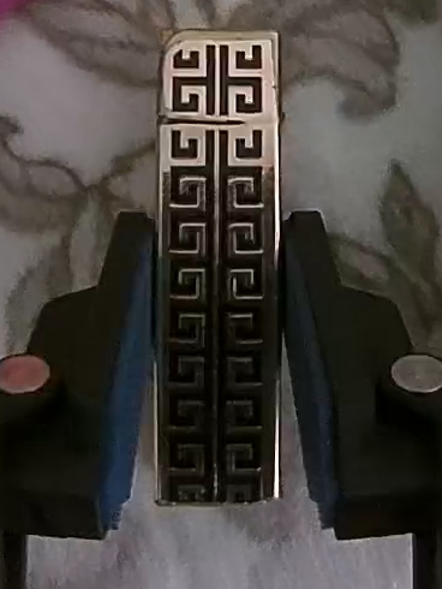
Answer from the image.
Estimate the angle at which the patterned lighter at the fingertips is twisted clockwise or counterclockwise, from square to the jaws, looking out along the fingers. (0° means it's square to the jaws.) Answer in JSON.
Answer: {"direction": "none", "degrees": 0}
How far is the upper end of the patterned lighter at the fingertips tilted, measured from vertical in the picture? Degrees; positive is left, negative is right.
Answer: 0
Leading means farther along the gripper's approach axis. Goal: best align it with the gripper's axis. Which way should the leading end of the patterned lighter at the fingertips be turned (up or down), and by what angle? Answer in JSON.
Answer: {"turn": "down", "degrees": 64}
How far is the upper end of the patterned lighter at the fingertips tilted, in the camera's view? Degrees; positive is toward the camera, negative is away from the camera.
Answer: 7
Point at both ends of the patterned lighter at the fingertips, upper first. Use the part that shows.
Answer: (220, 30) and (217, 504)
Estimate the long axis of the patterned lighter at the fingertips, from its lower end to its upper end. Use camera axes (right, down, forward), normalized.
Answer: (0.01, -0.99, -0.15)
